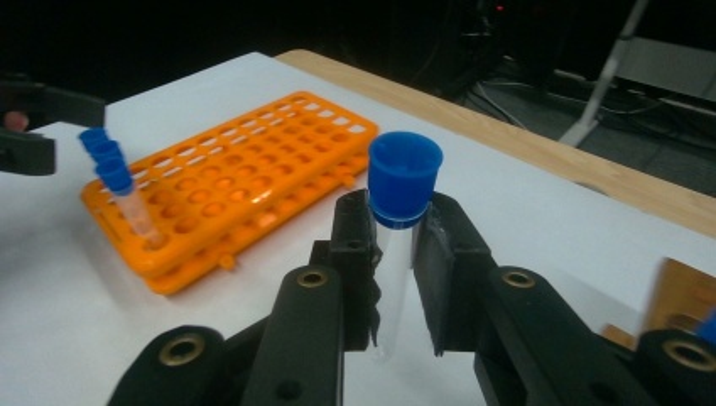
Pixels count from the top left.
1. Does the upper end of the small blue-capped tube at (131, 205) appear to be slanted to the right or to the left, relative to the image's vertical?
To the left.
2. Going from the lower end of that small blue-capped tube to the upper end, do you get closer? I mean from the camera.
Yes.
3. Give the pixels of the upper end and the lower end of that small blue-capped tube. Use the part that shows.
(105, 160) and (157, 248)
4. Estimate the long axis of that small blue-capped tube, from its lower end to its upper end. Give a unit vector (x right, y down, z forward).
x=0.07, y=-0.66, z=-0.75
